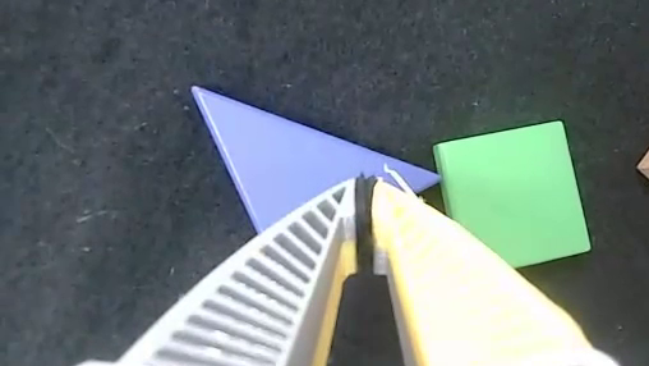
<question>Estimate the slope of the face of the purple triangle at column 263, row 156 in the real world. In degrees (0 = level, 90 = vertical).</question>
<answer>5°</answer>
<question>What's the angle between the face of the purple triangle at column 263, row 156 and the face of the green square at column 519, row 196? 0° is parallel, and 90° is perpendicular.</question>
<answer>4°</answer>
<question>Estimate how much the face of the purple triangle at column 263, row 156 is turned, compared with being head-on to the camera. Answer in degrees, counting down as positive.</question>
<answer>-6</answer>
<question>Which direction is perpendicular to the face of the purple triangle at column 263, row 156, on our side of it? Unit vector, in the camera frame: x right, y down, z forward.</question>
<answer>[-0.02, -0.05, -1.00]</answer>
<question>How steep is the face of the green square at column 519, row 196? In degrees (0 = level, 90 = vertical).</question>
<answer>2°</answer>
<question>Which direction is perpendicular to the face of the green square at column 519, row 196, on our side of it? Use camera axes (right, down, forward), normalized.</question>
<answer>[0.02, 0.00, -1.00]</answer>
